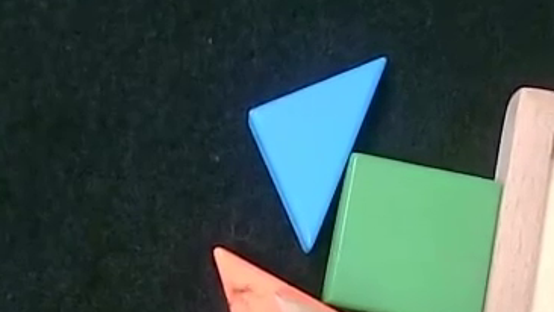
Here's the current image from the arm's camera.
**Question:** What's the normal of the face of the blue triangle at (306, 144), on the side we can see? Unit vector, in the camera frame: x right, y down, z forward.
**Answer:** x=0.07, y=-0.33, z=-0.94

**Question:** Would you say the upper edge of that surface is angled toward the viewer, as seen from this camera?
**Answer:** No

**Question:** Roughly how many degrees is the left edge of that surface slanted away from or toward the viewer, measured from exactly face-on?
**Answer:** Toward the viewer by 7 degrees

